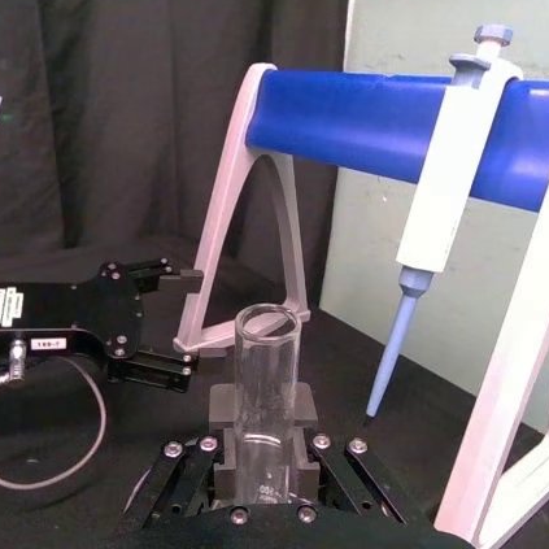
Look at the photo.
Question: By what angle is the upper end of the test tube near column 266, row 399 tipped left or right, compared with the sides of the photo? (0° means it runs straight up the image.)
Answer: right by 1°

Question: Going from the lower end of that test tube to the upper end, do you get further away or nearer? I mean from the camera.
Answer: nearer

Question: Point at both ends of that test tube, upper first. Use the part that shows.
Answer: column 268, row 304 and column 263, row 505

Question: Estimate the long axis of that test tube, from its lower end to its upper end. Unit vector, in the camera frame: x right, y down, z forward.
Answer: x=0.03, y=-0.95, z=-0.31

